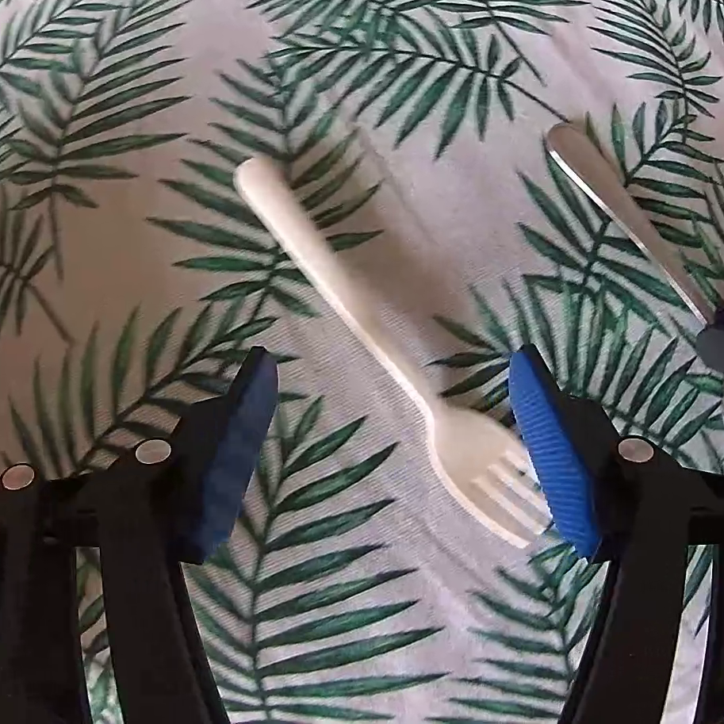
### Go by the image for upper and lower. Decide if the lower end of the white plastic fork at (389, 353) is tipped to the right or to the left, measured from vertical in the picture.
To the right

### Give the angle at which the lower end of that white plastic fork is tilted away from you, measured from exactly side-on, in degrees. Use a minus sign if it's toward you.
-1

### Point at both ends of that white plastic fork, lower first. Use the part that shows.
(544, 534) and (244, 161)

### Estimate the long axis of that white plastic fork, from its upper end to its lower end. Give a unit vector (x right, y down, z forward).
(0.61, 0.79, -0.03)

